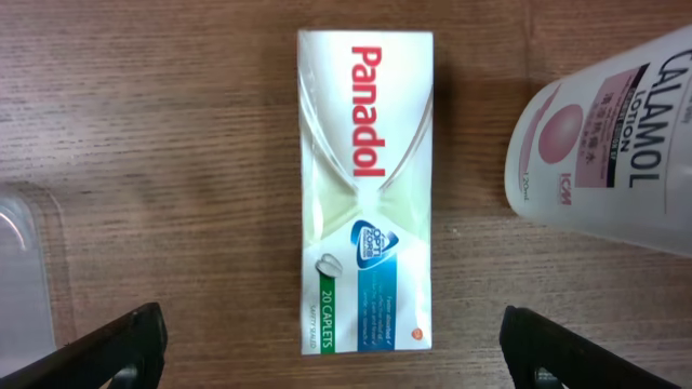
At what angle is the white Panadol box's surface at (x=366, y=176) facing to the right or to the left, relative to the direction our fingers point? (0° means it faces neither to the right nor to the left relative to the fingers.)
4 deg right
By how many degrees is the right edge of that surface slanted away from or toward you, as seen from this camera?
7 deg away
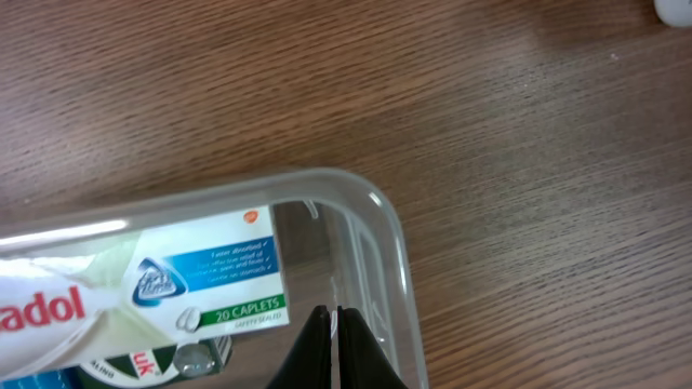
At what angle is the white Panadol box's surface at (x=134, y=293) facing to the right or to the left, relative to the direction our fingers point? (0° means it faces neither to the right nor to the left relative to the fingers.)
10 deg right
